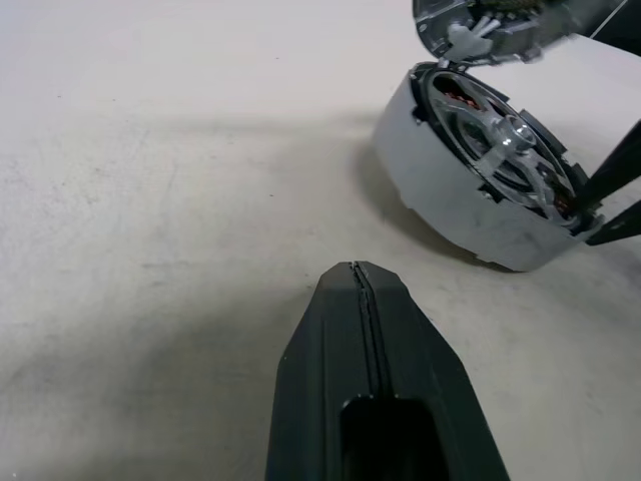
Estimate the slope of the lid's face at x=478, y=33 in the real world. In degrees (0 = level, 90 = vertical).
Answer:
70 deg
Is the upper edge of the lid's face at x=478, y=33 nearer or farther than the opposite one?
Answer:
Nearer
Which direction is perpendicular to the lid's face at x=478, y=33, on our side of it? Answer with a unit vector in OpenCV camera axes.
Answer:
x=-0.28, y=0.83, z=-0.48
